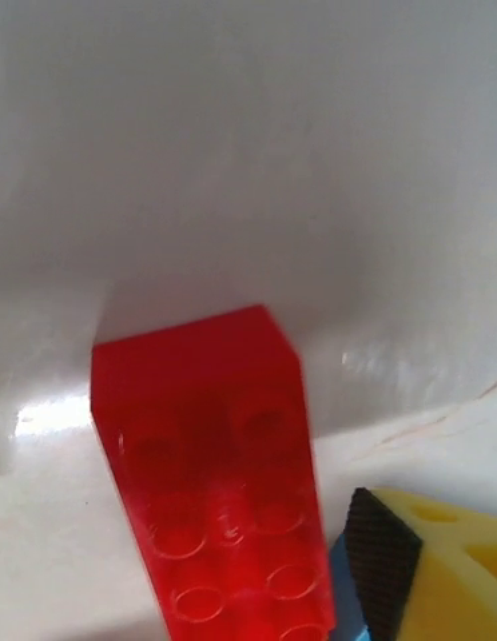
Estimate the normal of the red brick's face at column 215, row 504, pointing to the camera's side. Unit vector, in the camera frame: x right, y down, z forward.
(0.27, 0.38, -0.88)
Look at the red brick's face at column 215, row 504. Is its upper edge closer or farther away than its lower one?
Closer.
